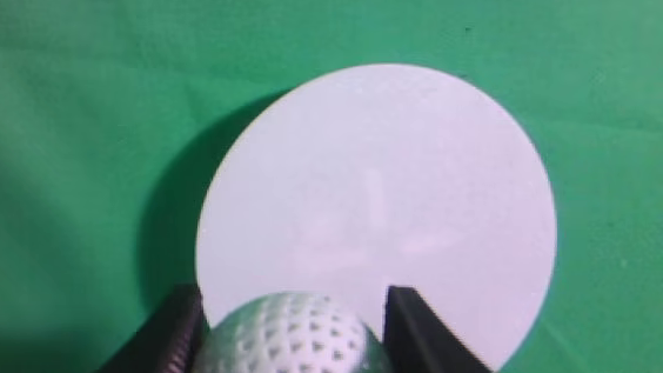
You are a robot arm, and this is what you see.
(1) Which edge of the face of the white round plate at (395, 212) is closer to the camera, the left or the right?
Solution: The left edge
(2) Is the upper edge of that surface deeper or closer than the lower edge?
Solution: Closer
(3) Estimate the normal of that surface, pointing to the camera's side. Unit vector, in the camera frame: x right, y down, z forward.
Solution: [0.15, 0.13, -0.98]
